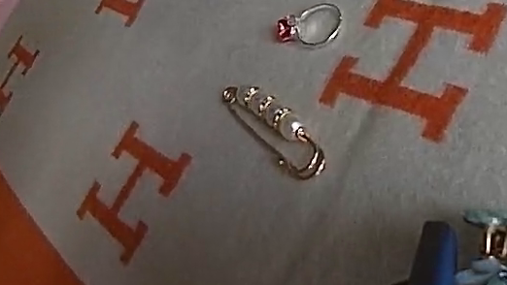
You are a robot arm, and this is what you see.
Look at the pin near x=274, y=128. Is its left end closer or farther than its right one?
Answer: farther
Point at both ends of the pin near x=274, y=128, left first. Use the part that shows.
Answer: x=228, y=84 and x=321, y=171
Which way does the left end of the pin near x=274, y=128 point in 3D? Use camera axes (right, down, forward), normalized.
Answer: [-0.51, -0.50, 0.70]
